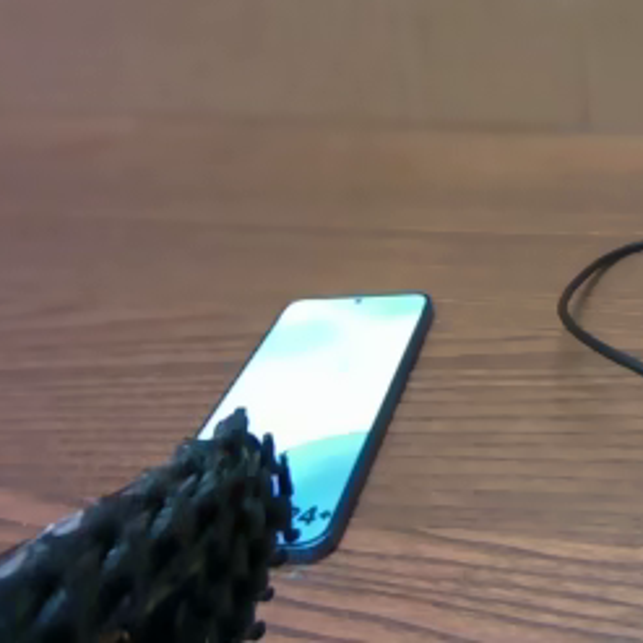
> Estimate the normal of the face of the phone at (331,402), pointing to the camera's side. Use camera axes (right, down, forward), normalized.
x=-0.26, y=-0.81, z=-0.52
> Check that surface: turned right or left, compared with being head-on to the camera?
left
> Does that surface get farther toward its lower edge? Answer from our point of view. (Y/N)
N
